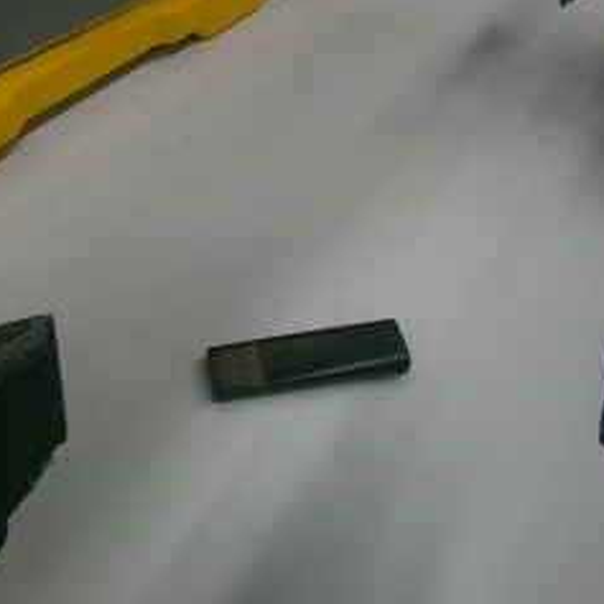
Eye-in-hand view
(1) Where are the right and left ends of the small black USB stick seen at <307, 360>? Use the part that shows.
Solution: <408, 346> and <208, 373>
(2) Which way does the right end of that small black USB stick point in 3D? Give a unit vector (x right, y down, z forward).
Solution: x=0.96, y=-0.11, z=0.24
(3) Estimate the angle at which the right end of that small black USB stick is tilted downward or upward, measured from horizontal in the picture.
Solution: Up by 8°
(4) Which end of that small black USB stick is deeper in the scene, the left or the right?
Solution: Right
